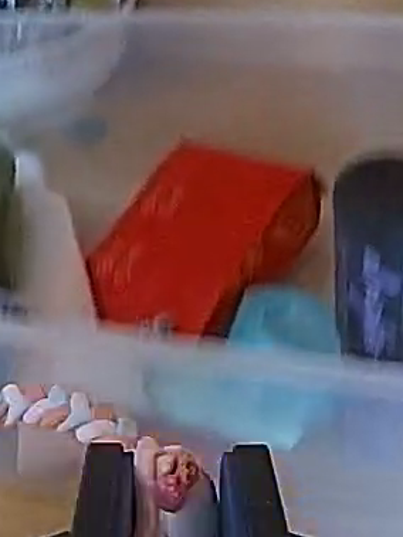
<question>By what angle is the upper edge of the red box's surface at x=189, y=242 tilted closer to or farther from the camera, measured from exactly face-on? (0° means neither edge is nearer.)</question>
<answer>farther by 39°</answer>
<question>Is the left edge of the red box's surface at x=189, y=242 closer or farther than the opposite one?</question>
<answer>farther</answer>
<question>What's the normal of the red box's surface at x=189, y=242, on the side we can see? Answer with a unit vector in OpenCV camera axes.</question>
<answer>(-0.29, -0.57, -0.77)</answer>
